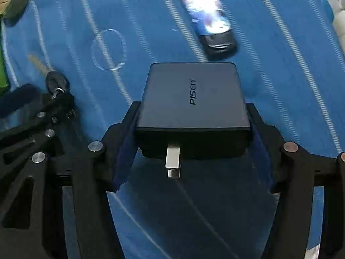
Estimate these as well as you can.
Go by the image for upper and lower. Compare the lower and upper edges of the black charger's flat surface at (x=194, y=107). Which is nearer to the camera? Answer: lower
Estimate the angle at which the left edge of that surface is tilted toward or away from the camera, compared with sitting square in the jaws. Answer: 2 deg away
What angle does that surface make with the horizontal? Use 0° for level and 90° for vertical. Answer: 49 deg
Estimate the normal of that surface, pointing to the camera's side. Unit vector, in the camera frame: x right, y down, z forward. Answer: [-0.09, -0.53, -0.85]
